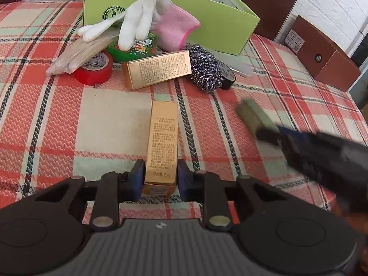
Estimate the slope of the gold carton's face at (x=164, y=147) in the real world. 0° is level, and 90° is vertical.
12°
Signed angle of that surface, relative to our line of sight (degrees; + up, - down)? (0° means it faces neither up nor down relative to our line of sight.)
27
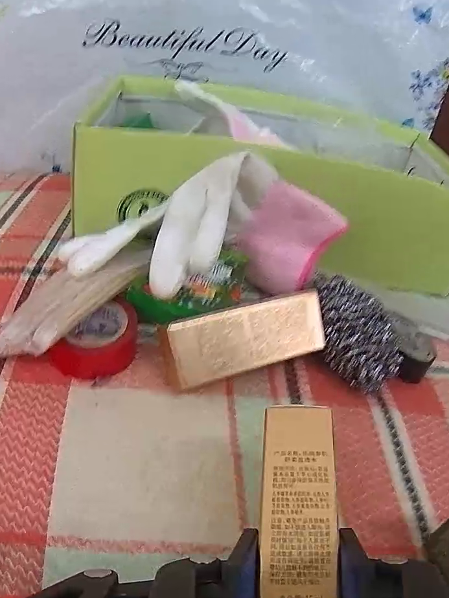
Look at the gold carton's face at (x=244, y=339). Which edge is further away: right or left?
the right edge
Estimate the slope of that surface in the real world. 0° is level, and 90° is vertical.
50°
